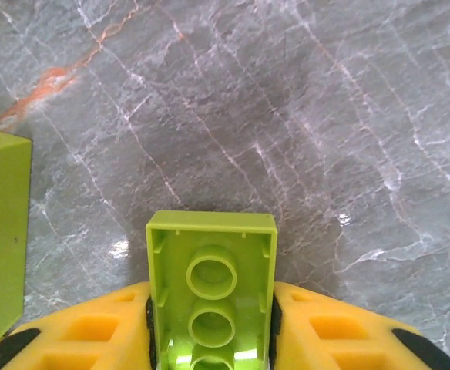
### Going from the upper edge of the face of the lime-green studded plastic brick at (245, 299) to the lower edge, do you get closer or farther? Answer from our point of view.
Farther.

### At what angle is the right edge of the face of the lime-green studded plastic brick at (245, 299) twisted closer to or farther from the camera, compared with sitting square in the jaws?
Closer by 5 degrees.

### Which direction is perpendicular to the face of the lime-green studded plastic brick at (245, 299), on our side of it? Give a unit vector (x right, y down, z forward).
(-0.05, 0.29, -0.96)

